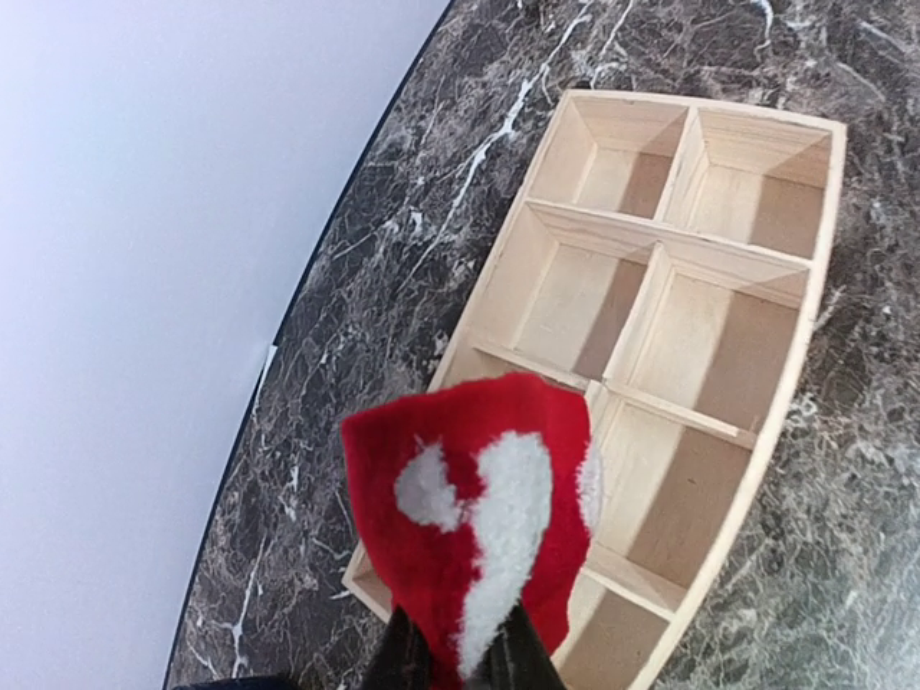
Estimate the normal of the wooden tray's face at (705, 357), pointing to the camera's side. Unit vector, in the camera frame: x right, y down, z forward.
[-0.52, -0.28, -0.81]
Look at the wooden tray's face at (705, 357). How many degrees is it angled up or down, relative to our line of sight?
up by 15 degrees
